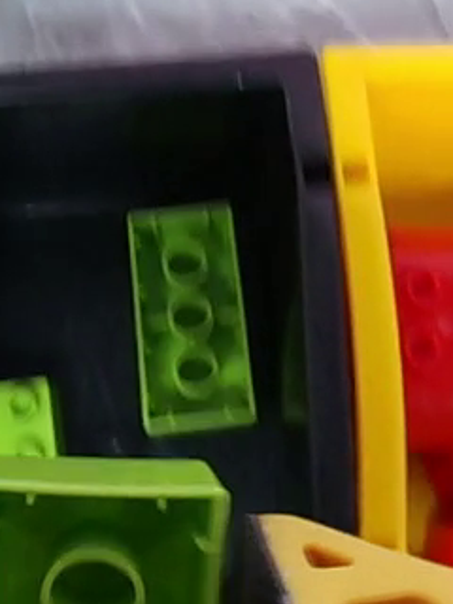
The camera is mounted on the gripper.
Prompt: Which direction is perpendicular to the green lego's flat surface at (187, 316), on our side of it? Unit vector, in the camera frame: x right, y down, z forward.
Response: (-0.02, -0.22, -0.97)

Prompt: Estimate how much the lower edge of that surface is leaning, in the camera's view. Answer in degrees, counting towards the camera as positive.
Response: 12

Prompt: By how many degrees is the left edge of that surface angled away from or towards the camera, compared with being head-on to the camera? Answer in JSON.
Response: {"direction": "away", "degrees": 4}

